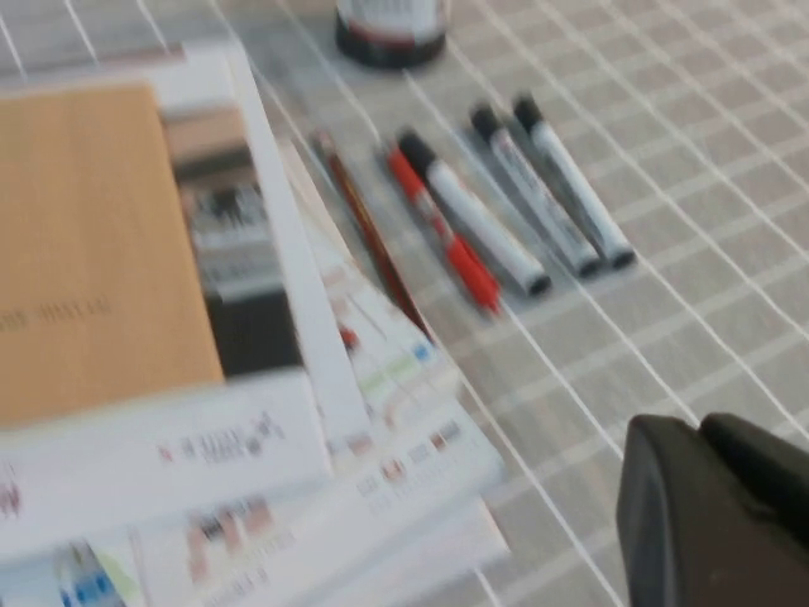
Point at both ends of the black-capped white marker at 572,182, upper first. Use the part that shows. 519,96 and 625,267
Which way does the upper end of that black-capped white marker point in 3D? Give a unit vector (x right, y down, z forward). [-0.33, -0.79, 0.52]
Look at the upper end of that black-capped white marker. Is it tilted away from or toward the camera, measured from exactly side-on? Away from the camera
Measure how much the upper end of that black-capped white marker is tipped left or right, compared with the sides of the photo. 32° left
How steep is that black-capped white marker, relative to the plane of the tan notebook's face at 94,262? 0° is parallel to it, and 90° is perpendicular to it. 0°
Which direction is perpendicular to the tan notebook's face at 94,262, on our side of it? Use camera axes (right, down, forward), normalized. [0.15, -0.58, -0.80]
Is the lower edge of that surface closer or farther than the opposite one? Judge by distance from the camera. Closer
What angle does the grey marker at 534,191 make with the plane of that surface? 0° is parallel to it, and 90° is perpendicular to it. 2°
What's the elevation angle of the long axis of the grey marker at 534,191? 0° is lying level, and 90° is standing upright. 1°
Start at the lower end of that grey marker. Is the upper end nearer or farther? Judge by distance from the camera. Farther
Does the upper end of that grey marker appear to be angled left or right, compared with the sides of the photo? Left
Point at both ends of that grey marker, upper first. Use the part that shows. 476,108 and 592,274
